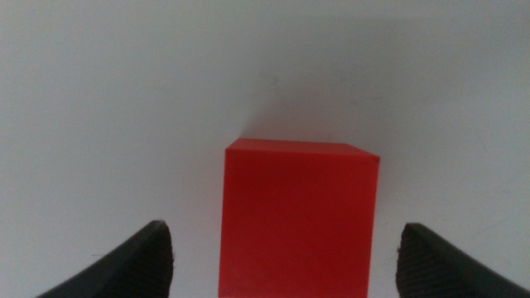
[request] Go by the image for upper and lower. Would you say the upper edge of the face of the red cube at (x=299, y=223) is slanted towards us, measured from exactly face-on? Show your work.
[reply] Normal (right, down, forward): x=0.03, y=0.09, z=-1.00
Result: yes
